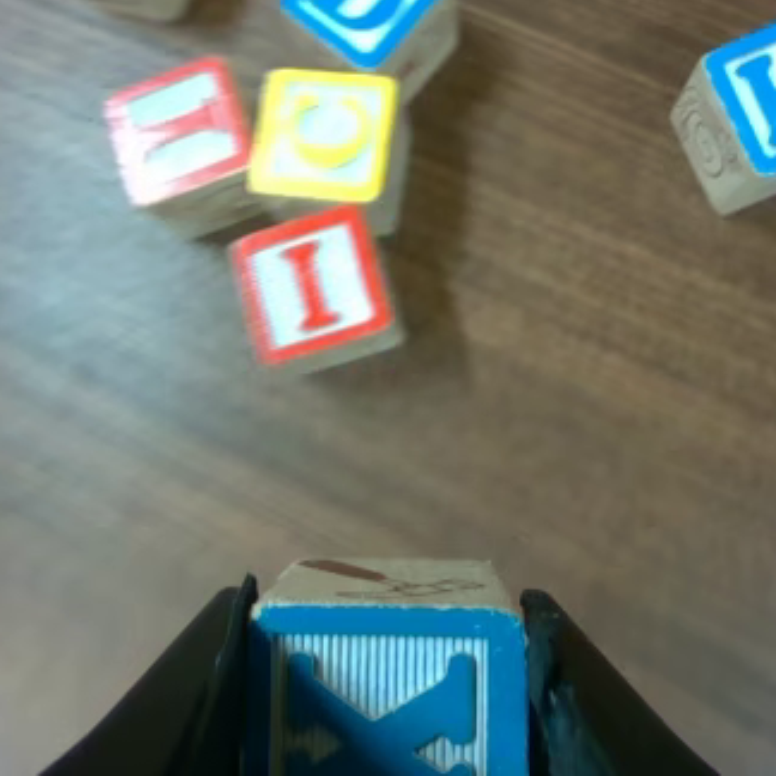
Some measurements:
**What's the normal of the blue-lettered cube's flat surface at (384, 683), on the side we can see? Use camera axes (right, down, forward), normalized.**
x=-0.03, y=0.02, z=-1.00

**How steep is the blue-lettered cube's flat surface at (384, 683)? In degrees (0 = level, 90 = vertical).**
7°

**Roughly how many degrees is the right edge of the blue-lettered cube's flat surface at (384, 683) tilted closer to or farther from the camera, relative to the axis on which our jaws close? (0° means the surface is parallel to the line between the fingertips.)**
closer by 1°

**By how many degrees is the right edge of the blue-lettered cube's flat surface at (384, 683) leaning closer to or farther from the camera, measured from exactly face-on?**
closer by 2°

